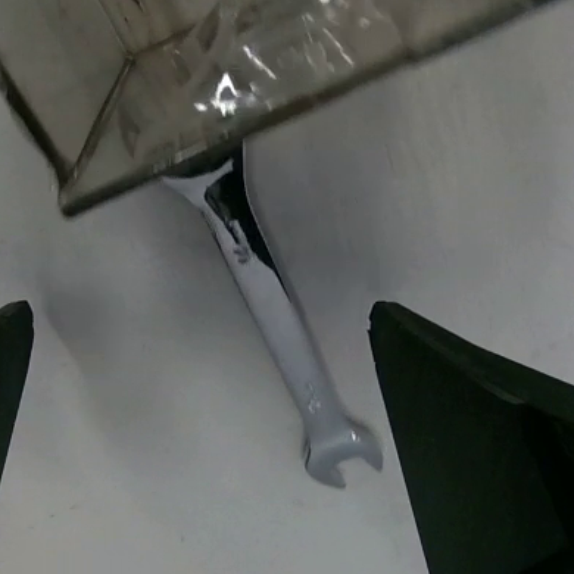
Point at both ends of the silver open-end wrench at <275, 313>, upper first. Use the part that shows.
<203, 159> and <353, 482>
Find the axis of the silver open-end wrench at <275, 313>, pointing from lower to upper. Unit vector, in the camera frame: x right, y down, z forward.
[-0.31, -0.73, -0.61]
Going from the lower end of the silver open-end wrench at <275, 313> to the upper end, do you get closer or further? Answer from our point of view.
closer
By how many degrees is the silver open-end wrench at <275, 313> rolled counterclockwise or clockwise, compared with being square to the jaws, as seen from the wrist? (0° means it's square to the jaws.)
CCW by 23°
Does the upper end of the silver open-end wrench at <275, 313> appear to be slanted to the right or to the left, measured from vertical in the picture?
left
